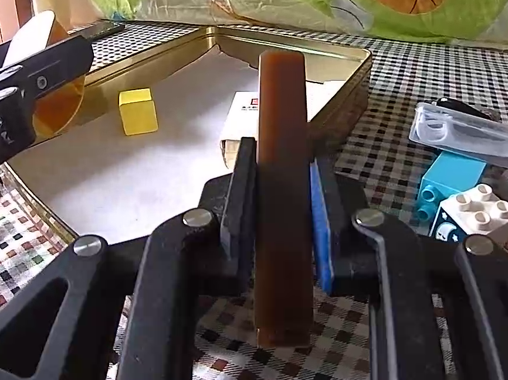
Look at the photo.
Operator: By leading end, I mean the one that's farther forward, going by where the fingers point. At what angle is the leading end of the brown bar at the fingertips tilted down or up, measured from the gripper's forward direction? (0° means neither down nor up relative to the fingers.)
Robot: Up by 41 degrees
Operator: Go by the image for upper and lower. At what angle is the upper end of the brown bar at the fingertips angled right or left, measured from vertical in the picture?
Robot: 0 degrees
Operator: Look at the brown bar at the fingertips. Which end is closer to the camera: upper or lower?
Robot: Lower
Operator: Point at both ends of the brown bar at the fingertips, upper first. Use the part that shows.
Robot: [281, 50] and [282, 347]
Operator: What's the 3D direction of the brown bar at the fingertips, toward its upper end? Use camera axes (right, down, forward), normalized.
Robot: x=0.03, y=-0.98, z=0.21
